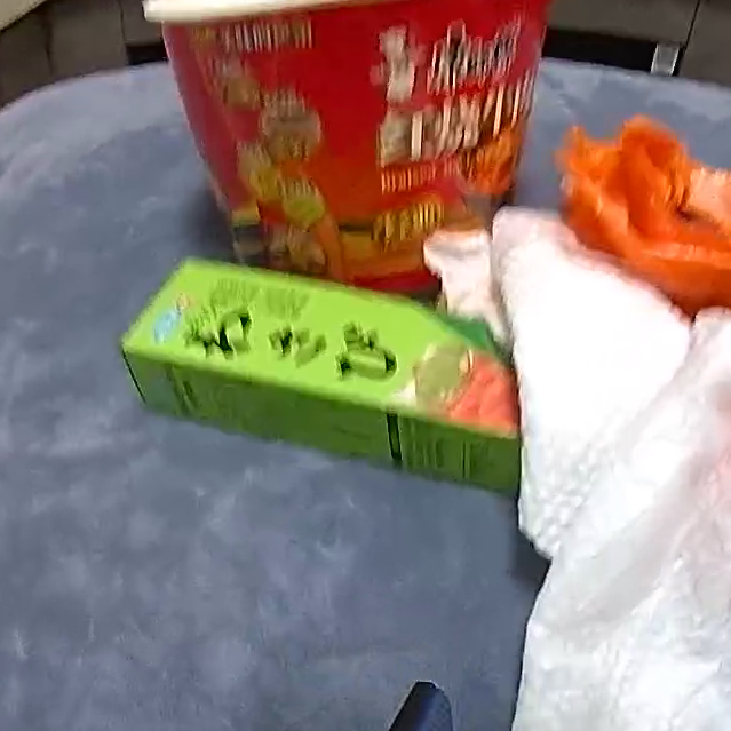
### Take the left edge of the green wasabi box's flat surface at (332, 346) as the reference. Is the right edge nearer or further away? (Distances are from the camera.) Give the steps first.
Normal (right, down, forward): [-0.07, -0.69, -0.72]
Result: nearer

